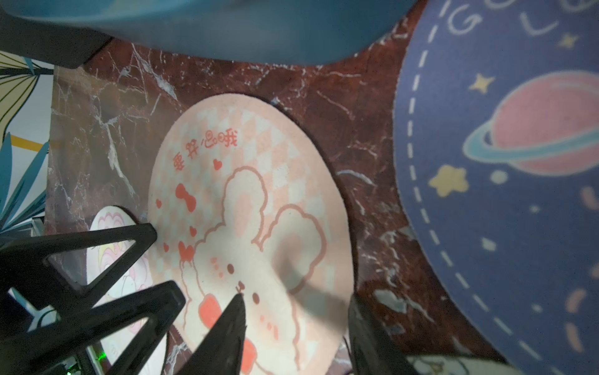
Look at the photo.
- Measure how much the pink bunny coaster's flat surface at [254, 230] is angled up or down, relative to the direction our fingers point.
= up by 22 degrees
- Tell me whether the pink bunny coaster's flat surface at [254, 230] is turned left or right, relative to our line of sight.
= left
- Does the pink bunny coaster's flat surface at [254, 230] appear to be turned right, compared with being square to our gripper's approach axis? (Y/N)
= N
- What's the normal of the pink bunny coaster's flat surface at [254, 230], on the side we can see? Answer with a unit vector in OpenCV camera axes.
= x=-0.47, y=0.07, z=-0.88
